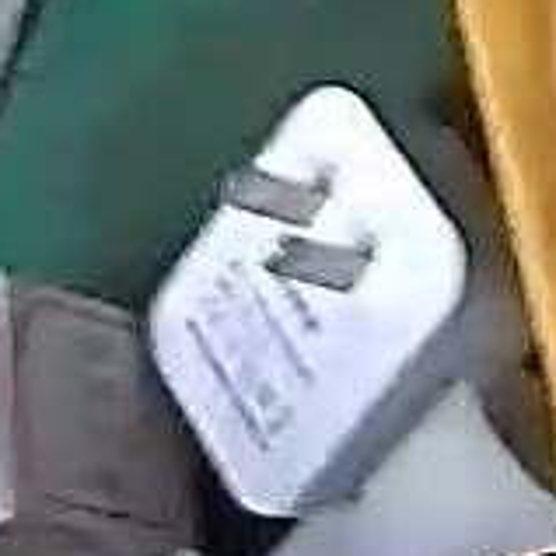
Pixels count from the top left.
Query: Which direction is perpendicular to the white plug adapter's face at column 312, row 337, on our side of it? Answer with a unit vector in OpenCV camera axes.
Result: (-0.71, -0.16, -0.69)
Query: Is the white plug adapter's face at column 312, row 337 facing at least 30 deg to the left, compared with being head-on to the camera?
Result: yep
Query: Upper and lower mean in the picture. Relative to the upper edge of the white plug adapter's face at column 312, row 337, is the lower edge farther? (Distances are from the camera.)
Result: nope
